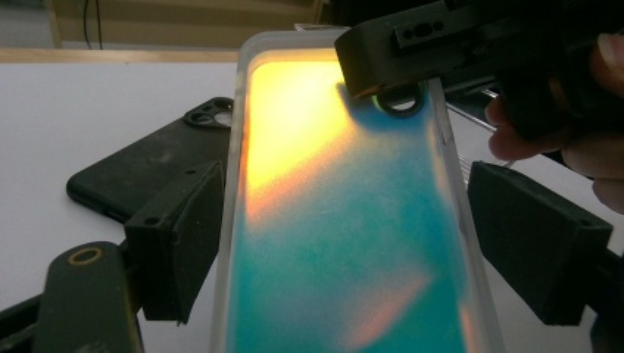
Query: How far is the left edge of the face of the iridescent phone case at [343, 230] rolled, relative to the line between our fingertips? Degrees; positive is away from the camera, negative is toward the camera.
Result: 0
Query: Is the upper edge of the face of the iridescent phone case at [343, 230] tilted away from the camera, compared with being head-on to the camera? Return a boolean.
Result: true
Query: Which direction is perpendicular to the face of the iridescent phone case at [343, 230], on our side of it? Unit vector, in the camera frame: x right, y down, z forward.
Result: [0.00, -0.41, -0.91]
